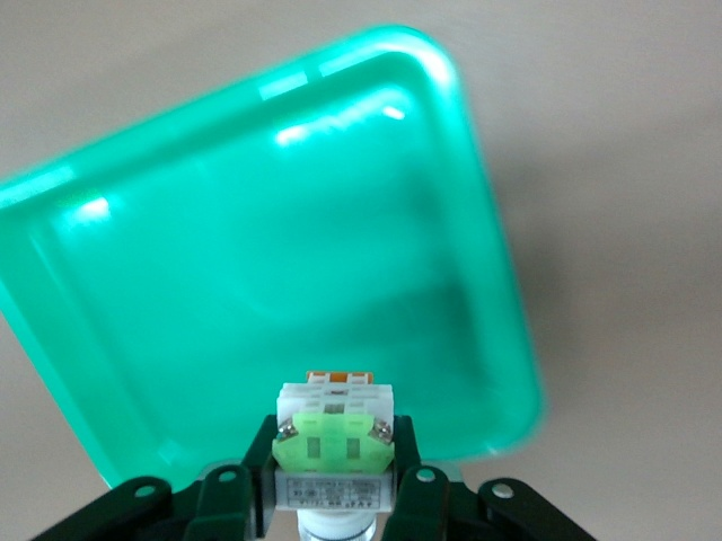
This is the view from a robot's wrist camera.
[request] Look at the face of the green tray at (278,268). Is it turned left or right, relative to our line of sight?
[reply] Left
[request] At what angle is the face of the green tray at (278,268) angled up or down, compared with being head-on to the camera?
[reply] Down by 19 degrees
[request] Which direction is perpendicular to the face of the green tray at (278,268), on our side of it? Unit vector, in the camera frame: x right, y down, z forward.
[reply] [-0.13, 0.31, -0.94]
